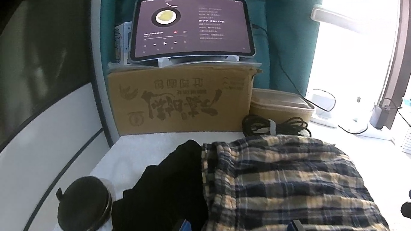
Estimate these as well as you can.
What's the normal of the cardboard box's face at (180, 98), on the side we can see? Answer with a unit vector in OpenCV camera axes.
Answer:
x=-0.01, y=0.42, z=-0.91
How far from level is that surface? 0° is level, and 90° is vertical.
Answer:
88 deg
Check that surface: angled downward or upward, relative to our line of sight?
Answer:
Down
